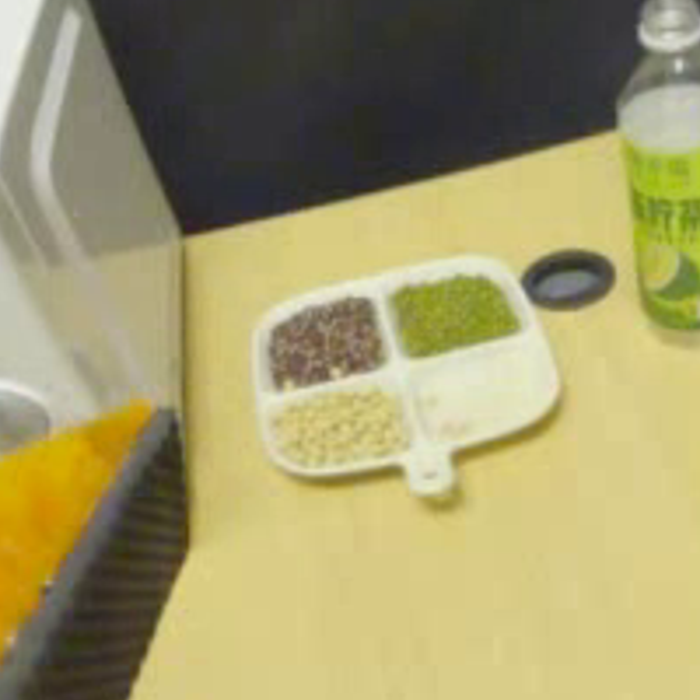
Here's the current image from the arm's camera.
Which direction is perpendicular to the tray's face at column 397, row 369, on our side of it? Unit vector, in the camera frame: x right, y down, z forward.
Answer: [-0.25, -0.70, -0.67]
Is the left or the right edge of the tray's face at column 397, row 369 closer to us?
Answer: the right edge
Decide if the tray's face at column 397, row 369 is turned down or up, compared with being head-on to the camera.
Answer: up
